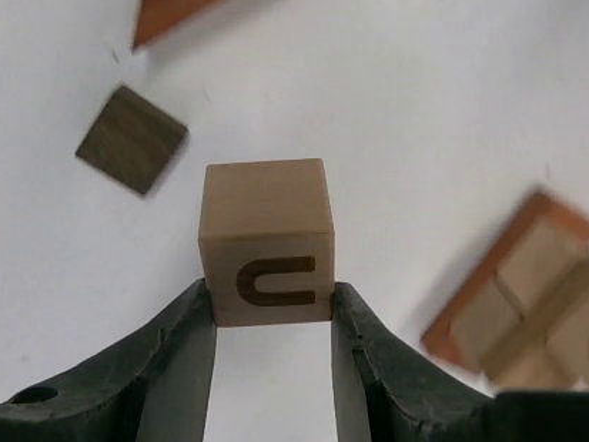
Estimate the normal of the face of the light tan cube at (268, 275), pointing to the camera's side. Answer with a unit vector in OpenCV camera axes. (0.05, 0.54, -0.84)
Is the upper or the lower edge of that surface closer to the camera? upper
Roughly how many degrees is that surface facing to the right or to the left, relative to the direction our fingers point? 3 degrees right
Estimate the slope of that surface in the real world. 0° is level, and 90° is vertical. 9 degrees
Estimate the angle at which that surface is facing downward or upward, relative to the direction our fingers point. 17 degrees up
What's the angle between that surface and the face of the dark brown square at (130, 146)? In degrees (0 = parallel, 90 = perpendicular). 8 degrees
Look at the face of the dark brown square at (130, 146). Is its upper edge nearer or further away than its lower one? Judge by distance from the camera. nearer
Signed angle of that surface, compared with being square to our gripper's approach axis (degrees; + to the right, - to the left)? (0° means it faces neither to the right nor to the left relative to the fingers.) 6
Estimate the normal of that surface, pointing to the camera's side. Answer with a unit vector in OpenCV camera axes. (0.09, 0.42, -0.90)
